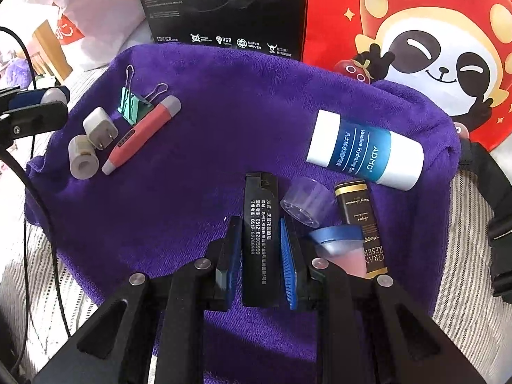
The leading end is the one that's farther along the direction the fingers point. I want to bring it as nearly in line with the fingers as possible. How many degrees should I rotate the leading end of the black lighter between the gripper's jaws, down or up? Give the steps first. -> Ends: upper (258, 172); lower (263, 308)
Axis, lower to upper (right, down, forward): x=-0.03, y=-0.95, z=0.31
Fingers: x=0.02, y=-0.36, z=0.93
Result: Turn it down by 51 degrees
